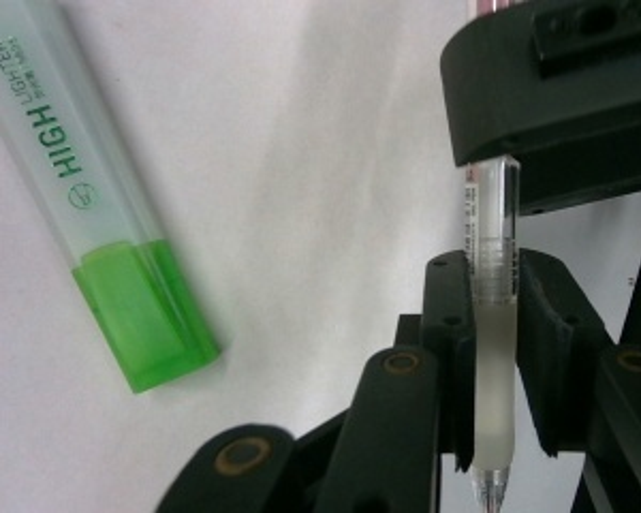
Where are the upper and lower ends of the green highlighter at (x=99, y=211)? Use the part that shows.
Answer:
(x=7, y=0) and (x=170, y=379)
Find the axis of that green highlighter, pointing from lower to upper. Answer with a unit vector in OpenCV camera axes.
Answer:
(-0.34, -0.94, -0.01)
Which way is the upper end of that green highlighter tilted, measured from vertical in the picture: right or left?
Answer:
left
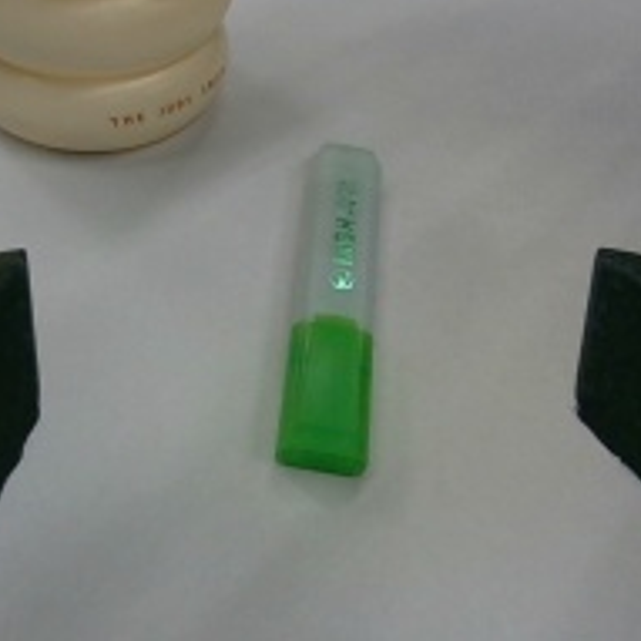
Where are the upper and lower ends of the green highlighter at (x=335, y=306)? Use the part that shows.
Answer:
(x=346, y=147) and (x=323, y=471)
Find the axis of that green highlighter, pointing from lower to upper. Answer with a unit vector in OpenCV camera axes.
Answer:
(0.07, -0.81, 0.59)
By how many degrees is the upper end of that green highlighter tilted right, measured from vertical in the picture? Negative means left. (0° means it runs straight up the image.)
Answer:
4
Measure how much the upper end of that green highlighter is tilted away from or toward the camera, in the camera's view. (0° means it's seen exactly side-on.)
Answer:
away by 39°
